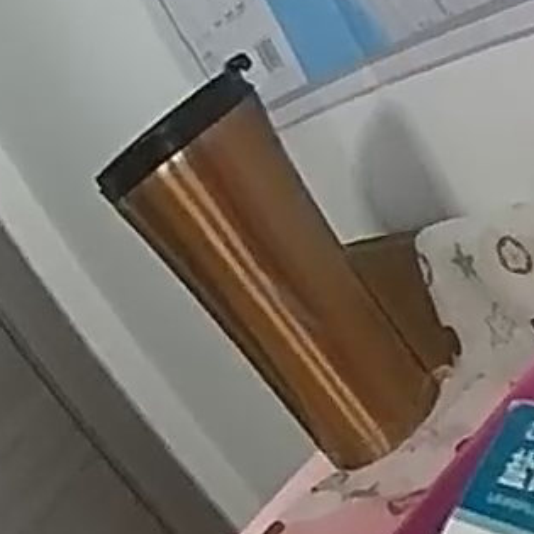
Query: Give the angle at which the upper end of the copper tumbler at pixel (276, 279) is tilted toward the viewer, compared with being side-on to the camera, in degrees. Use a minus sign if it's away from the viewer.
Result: 15
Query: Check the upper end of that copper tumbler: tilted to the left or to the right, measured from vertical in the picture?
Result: Left
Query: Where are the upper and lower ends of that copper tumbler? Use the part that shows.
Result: (164, 108) and (396, 446)
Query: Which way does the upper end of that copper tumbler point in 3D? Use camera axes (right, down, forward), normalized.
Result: [-0.57, -0.78, -0.24]
